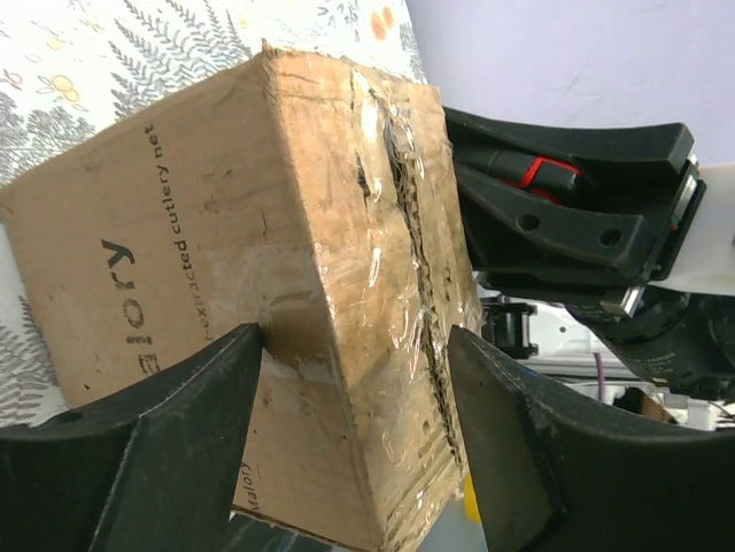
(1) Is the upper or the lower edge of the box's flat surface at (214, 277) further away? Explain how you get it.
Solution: Normal (right, down, forward): [-0.53, 0.28, -0.80]
Result: lower
